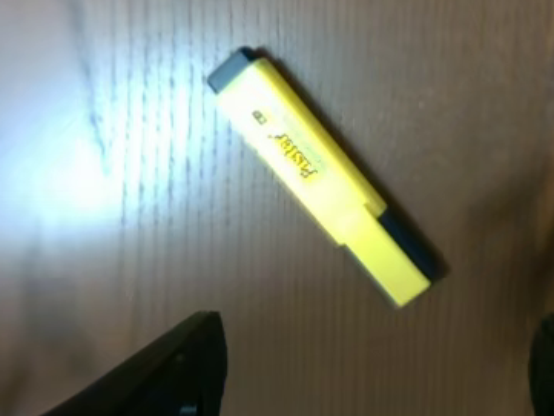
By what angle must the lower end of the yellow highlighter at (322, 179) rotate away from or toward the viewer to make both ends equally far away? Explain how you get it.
Ends: lower (421, 293); upper (222, 62)
Axis, upper to lower (right, down, forward): (0.65, 0.76, 0.00)
Result: turn it 1° toward the viewer
